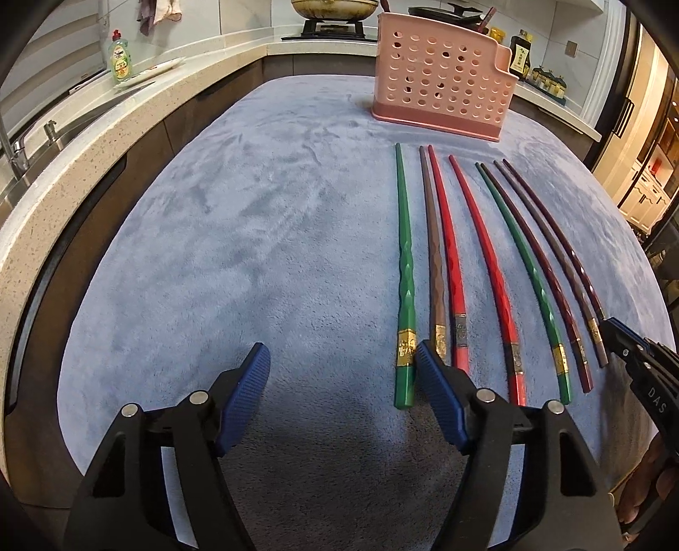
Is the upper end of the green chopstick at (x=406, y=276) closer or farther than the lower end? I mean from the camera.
Farther.
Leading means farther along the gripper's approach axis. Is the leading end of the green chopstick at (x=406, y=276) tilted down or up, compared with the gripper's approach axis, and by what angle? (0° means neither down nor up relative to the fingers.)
40° up.
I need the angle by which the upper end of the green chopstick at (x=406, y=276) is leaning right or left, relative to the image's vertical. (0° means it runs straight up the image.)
1° left.
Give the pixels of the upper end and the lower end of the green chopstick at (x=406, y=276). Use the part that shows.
(x=398, y=143) and (x=402, y=409)
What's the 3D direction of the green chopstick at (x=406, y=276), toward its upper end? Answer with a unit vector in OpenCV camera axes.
[0.13, -0.81, 0.57]
